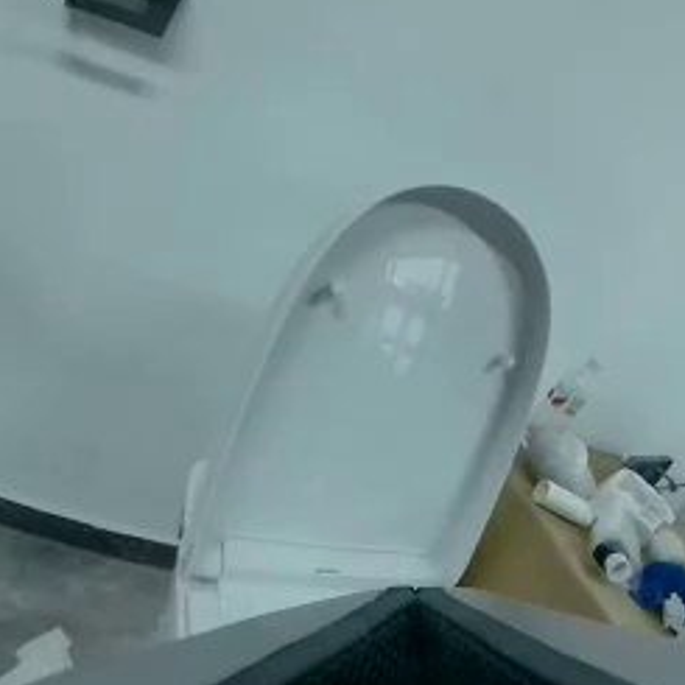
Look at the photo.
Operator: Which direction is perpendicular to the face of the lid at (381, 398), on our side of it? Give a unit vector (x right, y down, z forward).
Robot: x=0.27, y=0.22, z=-0.94
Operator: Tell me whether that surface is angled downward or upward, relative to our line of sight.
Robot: down
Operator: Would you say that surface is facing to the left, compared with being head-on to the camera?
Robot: no
